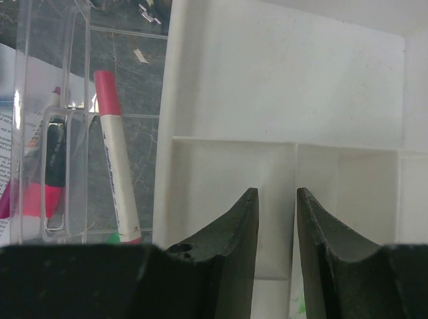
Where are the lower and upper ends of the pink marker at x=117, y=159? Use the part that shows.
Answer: x=131, y=244 and x=102, y=70
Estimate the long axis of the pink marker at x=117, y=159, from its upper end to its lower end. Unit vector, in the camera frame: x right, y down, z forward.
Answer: x=0.17, y=0.98, z=-0.07
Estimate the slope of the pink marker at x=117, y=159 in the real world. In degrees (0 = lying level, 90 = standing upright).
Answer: 4°
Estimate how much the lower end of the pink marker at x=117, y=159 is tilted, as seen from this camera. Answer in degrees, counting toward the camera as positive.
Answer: 7
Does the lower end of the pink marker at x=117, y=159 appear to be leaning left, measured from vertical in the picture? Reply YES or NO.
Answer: NO
